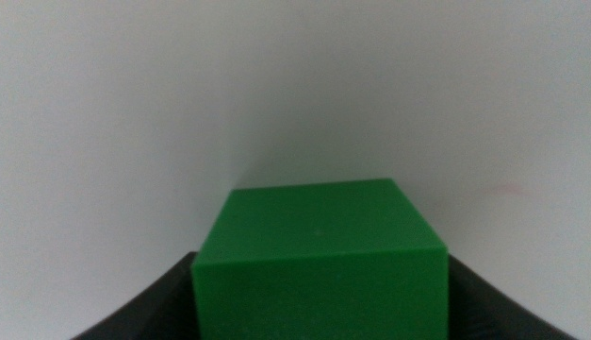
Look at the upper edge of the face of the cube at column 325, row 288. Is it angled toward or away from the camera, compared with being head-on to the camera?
Toward
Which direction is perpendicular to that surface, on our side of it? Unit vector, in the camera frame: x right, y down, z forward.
[0.06, 0.14, -0.99]
